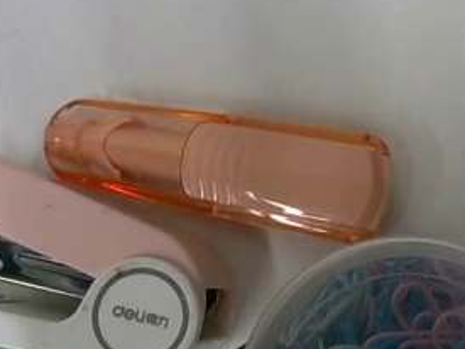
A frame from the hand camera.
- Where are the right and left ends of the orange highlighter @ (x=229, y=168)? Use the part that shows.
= (x=390, y=194) and (x=44, y=137)
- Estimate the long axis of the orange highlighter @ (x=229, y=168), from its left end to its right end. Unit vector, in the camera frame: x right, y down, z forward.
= x=0.93, y=0.14, z=-0.33
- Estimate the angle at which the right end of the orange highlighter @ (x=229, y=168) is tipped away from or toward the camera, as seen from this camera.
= Toward by 21°
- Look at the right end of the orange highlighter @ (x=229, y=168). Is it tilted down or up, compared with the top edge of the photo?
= Down
